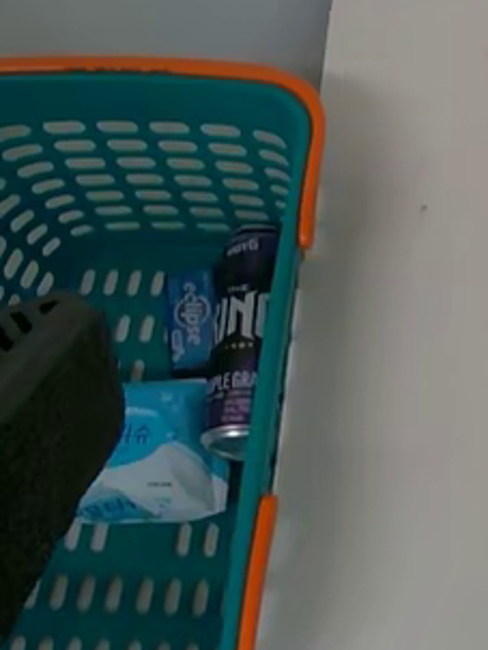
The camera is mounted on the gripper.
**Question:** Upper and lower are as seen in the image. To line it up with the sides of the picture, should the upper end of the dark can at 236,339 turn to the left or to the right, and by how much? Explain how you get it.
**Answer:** Ends: upper 247,224; lower 224,459
Result: Turn it to the left by 6°

